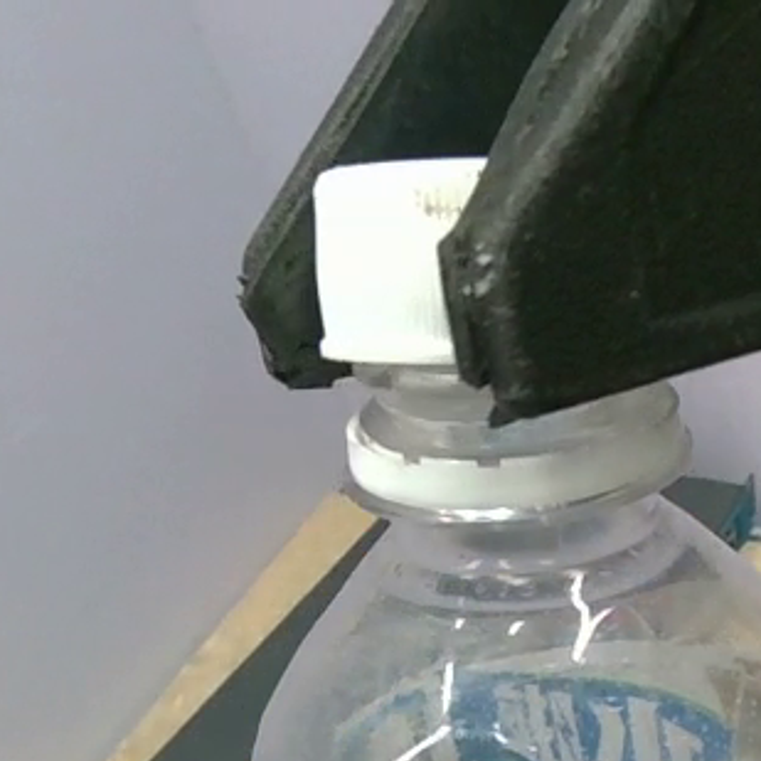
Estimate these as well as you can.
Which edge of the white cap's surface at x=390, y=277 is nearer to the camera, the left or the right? Right
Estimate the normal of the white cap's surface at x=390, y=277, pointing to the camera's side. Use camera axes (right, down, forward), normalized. [-0.58, 0.09, -0.81]
